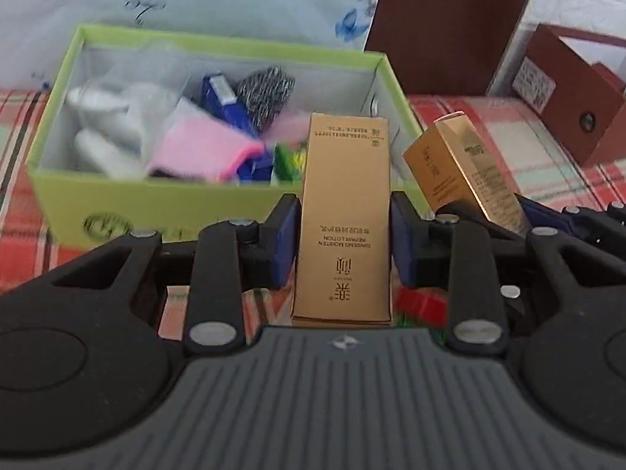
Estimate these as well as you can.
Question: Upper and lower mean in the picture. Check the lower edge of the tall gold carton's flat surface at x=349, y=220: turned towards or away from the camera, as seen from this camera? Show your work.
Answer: Normal (right, down, forward): [-0.02, -0.37, -0.93]
Result: Towards the camera

